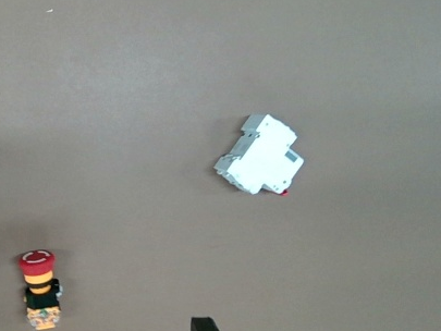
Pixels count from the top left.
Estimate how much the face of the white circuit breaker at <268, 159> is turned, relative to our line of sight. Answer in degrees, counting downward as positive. 7
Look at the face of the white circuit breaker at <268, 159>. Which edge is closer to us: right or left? left
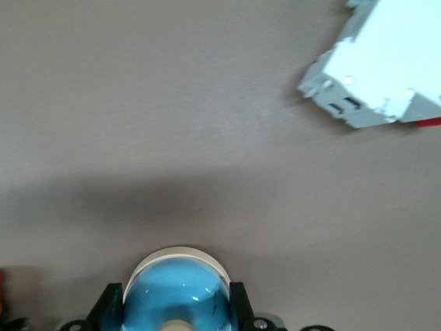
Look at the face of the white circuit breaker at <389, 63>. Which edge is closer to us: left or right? left
